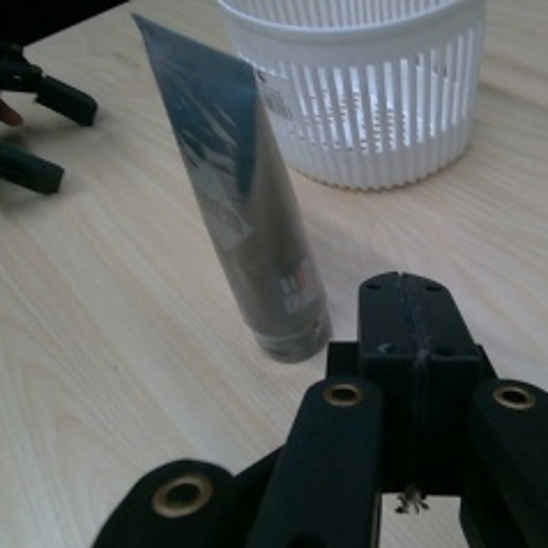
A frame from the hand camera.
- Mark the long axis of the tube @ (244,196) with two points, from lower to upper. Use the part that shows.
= (301,361) and (177,5)
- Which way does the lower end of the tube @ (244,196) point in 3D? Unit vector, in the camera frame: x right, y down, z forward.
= x=0.24, y=0.71, z=0.66
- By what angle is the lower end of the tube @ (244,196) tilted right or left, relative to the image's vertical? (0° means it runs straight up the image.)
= right by 19°
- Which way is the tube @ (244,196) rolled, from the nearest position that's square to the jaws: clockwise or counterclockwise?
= counterclockwise
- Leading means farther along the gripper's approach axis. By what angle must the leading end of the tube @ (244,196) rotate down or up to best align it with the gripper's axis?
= turn it up by 64°
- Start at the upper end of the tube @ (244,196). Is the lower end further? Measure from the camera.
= yes
